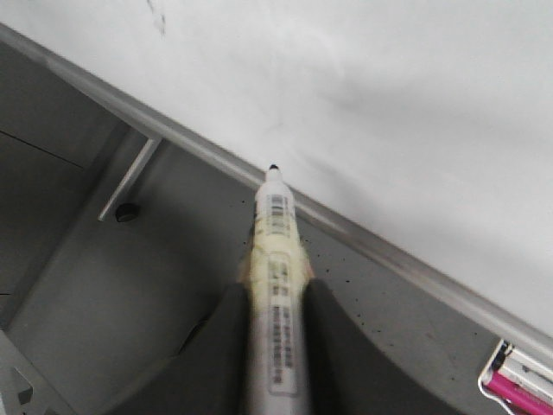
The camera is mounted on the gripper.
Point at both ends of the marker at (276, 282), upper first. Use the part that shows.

(275, 165) and (278, 414)

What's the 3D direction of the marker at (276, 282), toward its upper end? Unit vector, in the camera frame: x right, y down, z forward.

[-0.01, -0.53, 0.85]

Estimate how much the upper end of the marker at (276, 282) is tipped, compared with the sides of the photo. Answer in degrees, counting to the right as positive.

-1

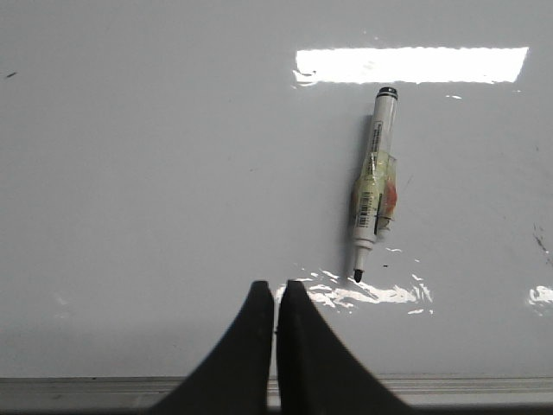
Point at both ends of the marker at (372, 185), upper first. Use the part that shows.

(387, 87) and (357, 282)

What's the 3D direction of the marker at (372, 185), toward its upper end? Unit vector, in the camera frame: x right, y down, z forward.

[0.21, -0.94, 0.27]

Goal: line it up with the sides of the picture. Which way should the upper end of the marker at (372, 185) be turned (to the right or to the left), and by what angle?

Turn it 9° left

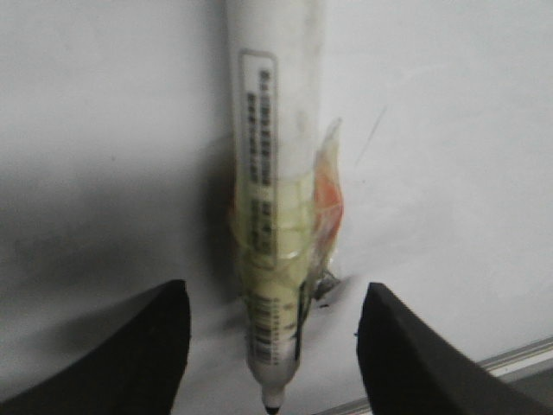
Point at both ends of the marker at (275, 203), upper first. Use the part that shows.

(273, 0) and (277, 413)

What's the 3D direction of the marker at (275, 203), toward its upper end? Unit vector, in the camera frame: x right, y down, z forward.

[-0.01, -0.84, -0.54]

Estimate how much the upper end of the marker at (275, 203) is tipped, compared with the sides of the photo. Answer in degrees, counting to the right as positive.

-1

